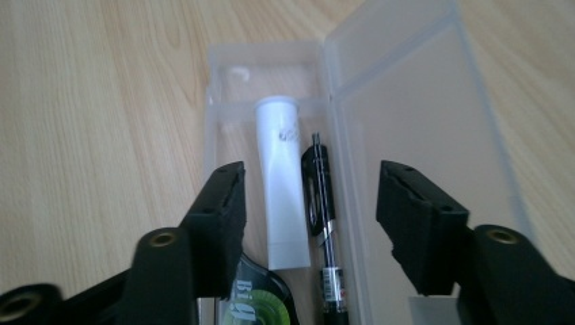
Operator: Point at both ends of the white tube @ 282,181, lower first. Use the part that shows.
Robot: 290,267 and 274,97
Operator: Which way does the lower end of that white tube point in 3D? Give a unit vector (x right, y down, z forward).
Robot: x=0.09, y=0.96, z=-0.28
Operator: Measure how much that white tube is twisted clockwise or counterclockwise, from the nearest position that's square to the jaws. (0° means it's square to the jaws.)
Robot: 7° counterclockwise.
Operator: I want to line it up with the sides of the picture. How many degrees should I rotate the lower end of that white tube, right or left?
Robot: Turn it 5° left.
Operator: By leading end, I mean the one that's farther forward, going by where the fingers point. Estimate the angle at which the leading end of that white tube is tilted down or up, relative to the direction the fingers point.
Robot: 56° up.
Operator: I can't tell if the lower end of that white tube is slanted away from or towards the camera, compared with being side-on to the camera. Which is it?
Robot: Towards.
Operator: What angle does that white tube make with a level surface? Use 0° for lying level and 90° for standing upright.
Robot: 3°.
